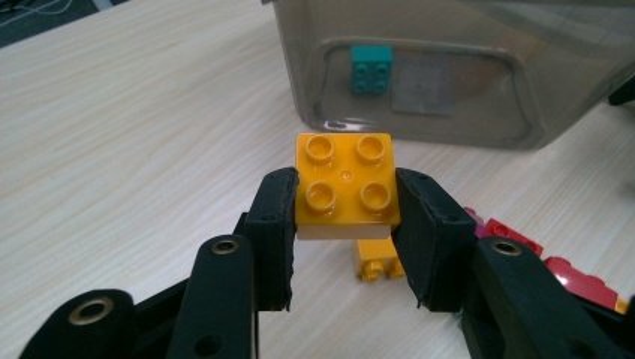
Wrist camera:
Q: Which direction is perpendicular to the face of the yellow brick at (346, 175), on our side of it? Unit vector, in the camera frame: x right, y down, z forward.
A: [0.00, -0.42, -0.91]
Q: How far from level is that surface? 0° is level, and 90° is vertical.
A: 8 degrees.
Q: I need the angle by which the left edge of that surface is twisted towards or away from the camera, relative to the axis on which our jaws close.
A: 0 degrees.
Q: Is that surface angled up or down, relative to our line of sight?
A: Up.
